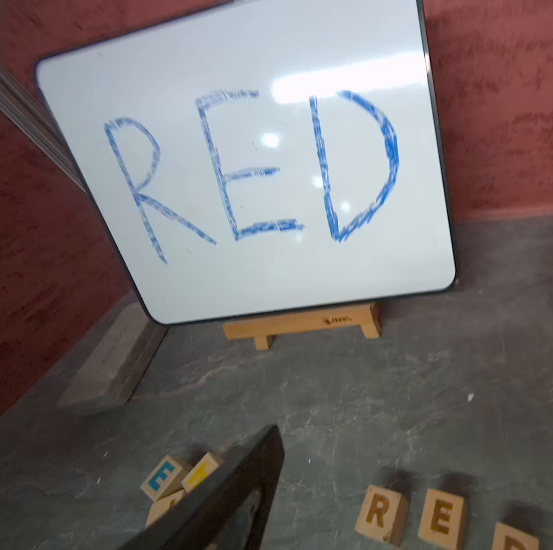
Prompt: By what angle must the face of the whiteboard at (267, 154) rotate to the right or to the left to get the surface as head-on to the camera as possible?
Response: Turn it 32 degrees right.

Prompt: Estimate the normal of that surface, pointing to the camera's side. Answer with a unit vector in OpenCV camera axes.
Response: (-0.50, 0.36, -0.79)

